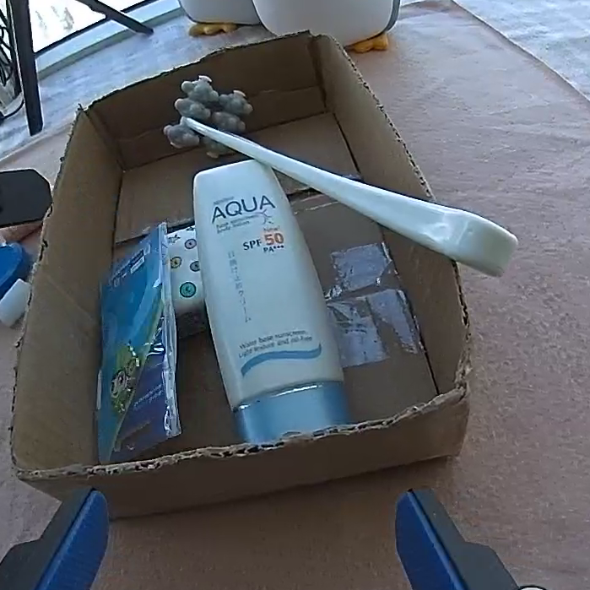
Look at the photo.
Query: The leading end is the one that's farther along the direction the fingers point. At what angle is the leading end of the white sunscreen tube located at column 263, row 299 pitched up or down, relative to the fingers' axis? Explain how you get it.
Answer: Ends: upper column 224, row 164; lower column 300, row 435
Axis, lower to upper (right, down, forward): x=-0.26, y=-0.86, z=0.43
Fingers: x=-0.09, y=-0.14, z=0.99
Result: 54 degrees up.
